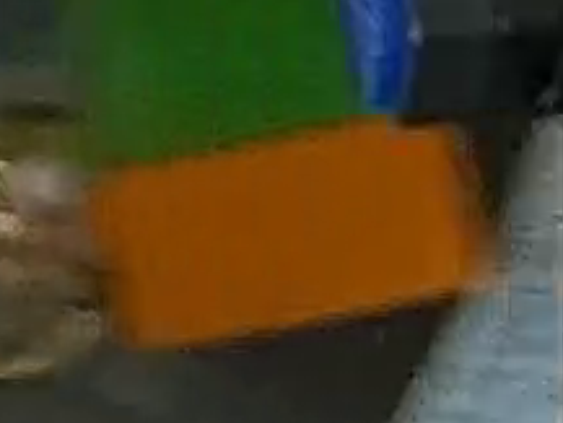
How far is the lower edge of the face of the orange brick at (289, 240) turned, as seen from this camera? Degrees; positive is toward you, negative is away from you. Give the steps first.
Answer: Normal (right, down, forward): [-0.14, -0.03, -0.99]
Result: 1
